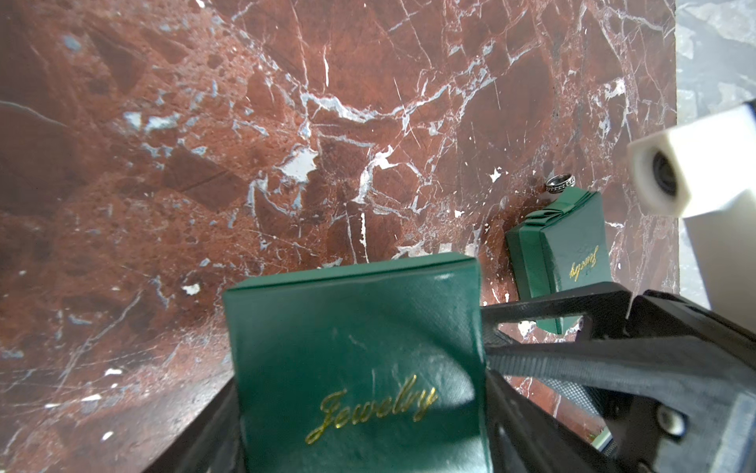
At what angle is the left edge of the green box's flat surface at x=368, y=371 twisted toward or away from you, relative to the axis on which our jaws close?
6° toward
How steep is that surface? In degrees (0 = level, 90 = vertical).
22°
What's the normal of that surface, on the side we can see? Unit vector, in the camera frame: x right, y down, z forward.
(0.10, 0.02, -0.99)
